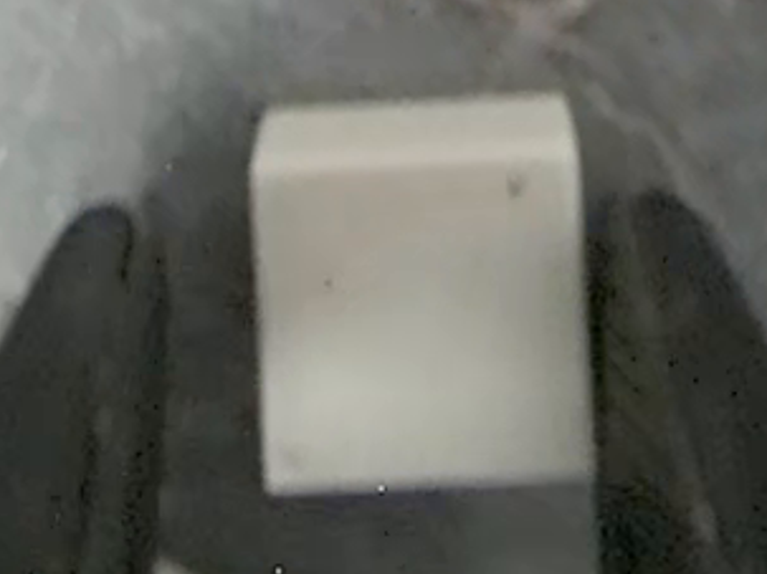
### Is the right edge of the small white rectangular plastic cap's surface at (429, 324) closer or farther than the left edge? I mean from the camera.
Closer

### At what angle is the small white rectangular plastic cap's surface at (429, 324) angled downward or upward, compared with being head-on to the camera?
28° down

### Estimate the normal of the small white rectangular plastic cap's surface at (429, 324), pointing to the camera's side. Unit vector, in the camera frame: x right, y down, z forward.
(-0.16, 0.44, -0.88)

